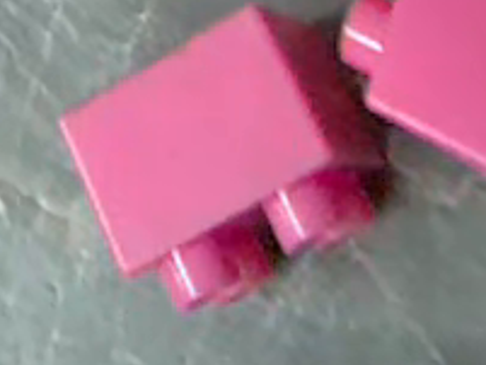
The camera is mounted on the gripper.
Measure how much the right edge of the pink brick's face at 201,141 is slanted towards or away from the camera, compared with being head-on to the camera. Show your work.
Normal (right, down, forward): (-0.24, -0.01, -0.97)
Result: towards by 15°
